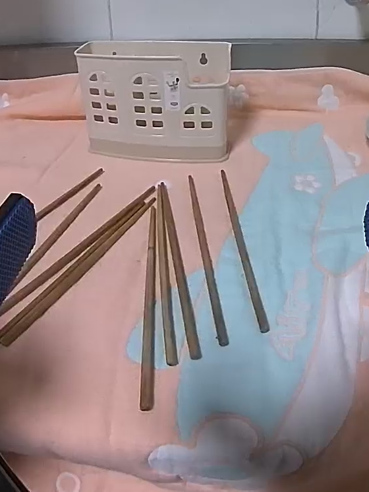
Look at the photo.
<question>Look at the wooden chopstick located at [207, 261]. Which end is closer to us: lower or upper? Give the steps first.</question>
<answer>Ends: upper [190, 176]; lower [224, 346]
Axis, lower to upper (right, down, forward): (-0.10, -0.69, 0.72)
Result: The lower end.</answer>
